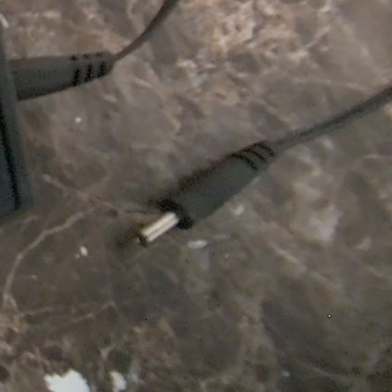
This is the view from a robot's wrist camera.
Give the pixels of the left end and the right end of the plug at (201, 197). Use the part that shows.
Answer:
(139, 242) and (273, 145)
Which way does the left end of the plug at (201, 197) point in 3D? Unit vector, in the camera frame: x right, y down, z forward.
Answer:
[-0.64, 0.56, -0.52]
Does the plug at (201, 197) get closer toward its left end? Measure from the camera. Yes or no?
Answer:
yes
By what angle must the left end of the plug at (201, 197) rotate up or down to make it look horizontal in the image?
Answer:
turn it 36 deg up
